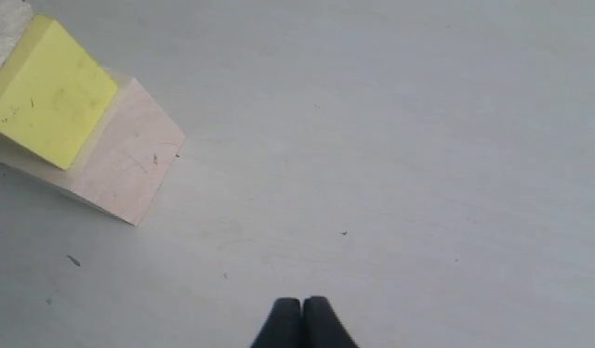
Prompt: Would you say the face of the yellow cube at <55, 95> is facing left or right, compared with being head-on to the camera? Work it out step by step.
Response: Normal (right, down, forward): x=0.89, y=0.34, z=-0.32
Result: Right.

